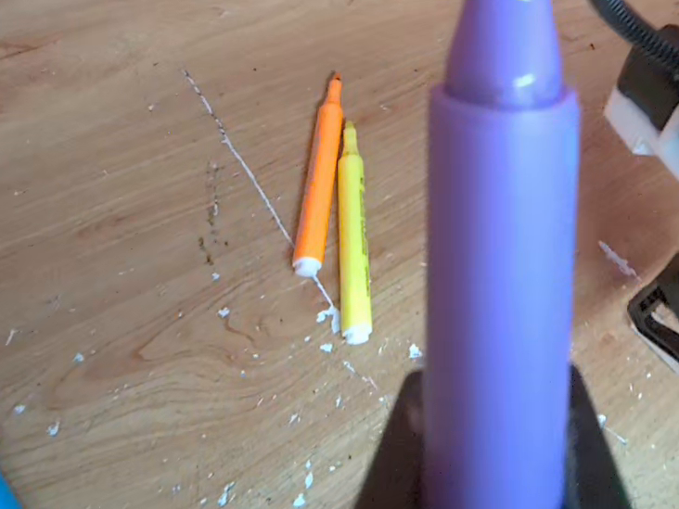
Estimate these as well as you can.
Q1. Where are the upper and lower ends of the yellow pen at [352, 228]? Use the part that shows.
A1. [347, 121] and [357, 344]

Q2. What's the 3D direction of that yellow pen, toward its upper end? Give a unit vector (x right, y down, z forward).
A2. (-0.06, -0.93, 0.35)

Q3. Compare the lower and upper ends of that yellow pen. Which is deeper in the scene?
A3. The upper end.

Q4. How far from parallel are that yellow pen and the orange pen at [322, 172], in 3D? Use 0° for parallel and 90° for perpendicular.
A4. 9°.

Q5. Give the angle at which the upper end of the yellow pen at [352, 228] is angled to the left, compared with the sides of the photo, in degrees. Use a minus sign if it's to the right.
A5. 2

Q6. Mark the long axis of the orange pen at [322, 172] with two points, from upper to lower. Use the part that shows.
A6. [336, 74] and [306, 276]

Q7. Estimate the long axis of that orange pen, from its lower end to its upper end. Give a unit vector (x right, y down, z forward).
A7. (0.09, -0.93, 0.36)

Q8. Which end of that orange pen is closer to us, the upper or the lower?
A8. The lower end.

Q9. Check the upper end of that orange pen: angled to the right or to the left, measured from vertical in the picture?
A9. To the right.

